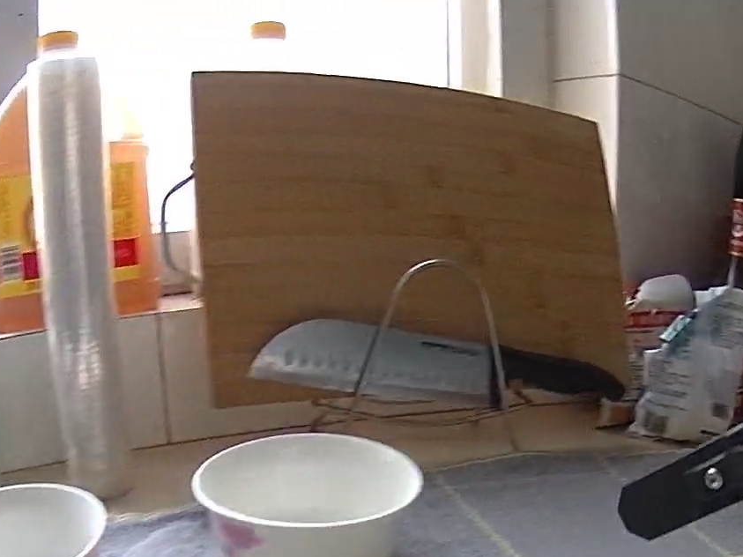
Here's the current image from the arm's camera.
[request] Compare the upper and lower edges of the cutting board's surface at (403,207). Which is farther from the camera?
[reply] Upper.
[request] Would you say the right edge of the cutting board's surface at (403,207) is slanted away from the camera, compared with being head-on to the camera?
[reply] Yes.
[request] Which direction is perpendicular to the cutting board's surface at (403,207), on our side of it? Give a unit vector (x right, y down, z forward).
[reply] x=0.37, y=-0.22, z=-0.91
